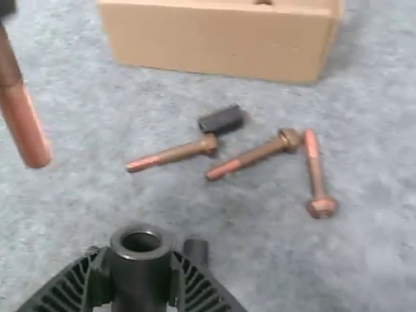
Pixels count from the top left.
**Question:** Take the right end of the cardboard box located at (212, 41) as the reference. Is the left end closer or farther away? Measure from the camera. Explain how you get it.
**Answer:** Ends: left (97, 34); right (334, 49)
Axis, right to left (right, down, forward): [-0.97, -0.15, 0.17]
Result: Farther away.

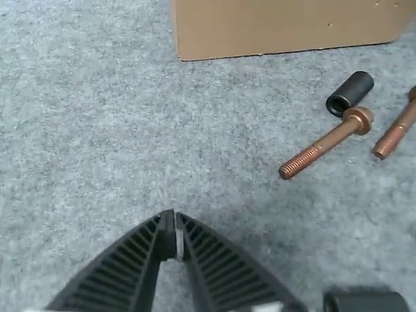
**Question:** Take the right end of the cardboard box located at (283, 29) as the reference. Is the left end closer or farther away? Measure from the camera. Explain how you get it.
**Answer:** Ends: left (172, 37); right (413, 23)
Axis, right to left (right, down, forward): [-0.98, 0.10, -0.15]
Result: Closer.

